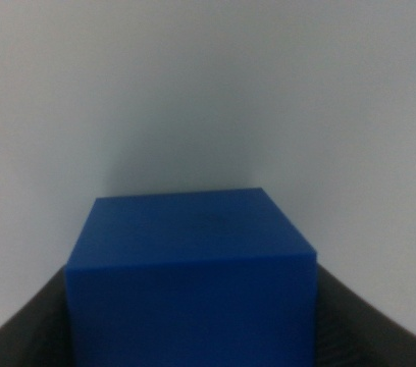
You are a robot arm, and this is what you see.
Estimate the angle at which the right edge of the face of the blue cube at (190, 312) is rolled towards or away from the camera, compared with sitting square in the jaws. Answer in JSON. {"direction": "away", "degrees": 7}
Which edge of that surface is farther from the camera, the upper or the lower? Lower.
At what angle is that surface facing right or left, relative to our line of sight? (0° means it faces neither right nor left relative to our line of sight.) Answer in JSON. {"direction": "right", "degrees": 9}
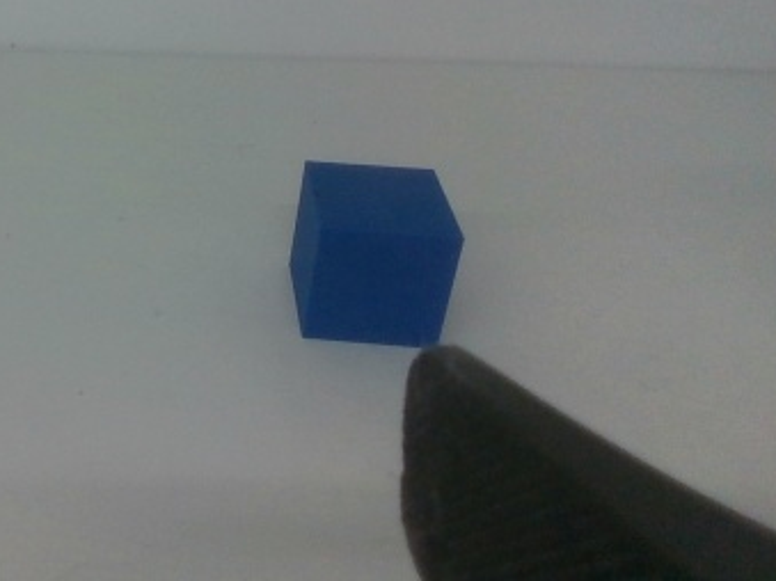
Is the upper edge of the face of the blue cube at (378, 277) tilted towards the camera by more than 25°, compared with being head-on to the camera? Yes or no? Yes.
